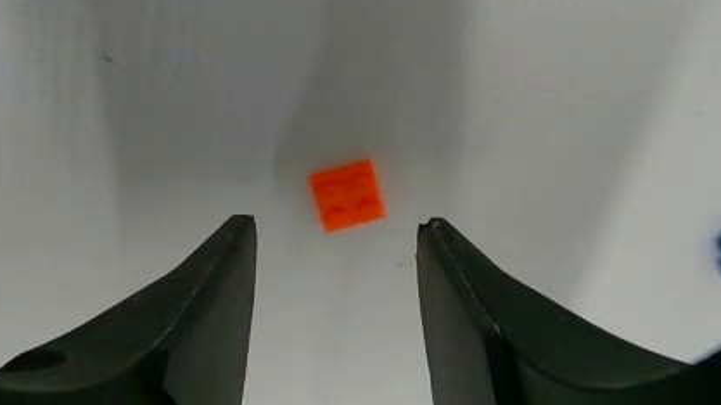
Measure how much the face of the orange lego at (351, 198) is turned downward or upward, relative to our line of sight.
28 degrees down

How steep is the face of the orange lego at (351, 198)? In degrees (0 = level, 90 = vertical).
4 degrees

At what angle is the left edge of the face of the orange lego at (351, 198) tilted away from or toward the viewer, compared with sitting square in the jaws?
6 degrees toward

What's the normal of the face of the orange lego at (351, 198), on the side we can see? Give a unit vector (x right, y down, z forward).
[0.14, 0.46, -0.87]

